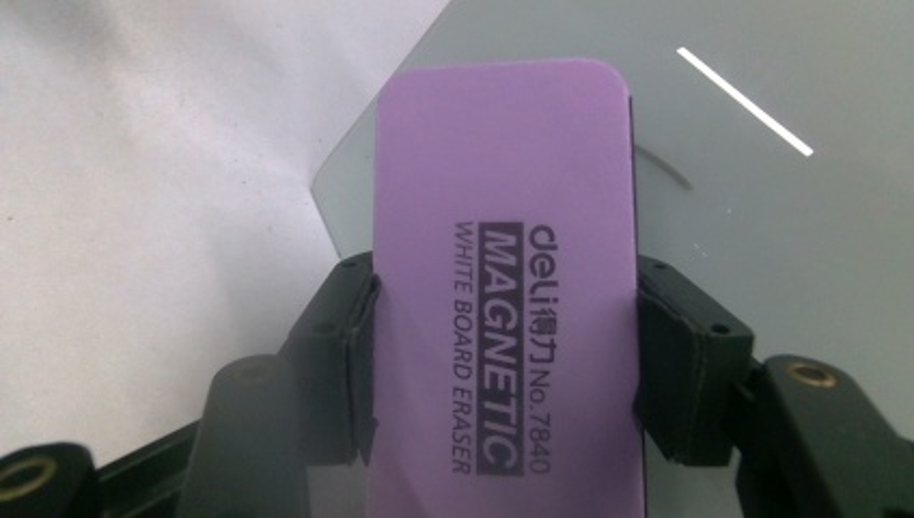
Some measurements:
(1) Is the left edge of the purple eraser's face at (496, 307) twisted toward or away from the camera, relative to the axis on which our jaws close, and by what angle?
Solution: Away by 8 degrees
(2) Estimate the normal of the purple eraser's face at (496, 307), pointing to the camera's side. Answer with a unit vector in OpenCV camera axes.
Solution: (-0.12, -0.14, -0.98)
